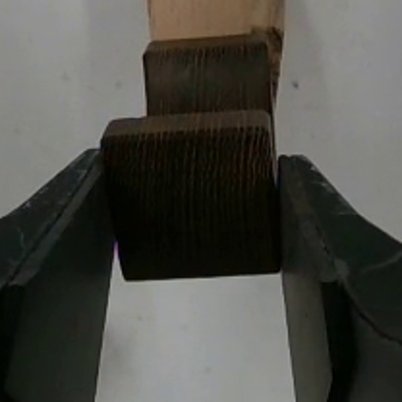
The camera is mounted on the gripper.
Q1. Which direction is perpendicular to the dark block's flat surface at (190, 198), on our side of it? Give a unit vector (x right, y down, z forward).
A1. [-0.06, 0.41, -0.91]

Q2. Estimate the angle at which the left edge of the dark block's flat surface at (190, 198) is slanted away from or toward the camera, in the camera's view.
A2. 4 degrees away

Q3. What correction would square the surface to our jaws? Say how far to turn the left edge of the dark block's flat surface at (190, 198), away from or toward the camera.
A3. turn it 2 degrees toward the camera

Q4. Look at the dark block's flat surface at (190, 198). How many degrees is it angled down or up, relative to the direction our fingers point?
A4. 35 degrees up

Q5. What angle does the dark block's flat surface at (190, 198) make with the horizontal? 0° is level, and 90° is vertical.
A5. 7 degrees

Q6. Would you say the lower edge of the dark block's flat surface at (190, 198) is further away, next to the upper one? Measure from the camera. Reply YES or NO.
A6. YES

